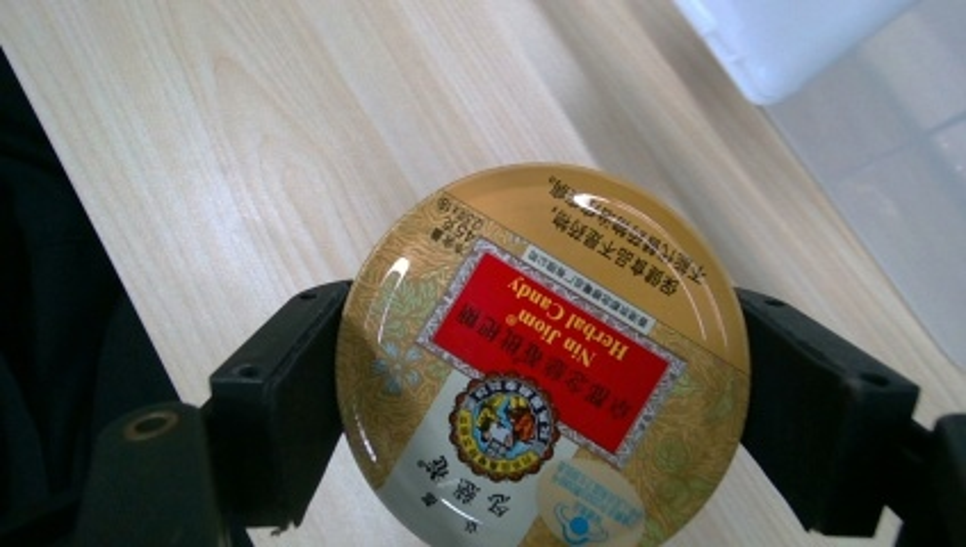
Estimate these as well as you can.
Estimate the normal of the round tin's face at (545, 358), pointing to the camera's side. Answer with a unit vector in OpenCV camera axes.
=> x=-0.05, y=-0.05, z=-1.00
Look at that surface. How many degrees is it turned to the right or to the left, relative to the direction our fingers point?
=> left by 3 deg
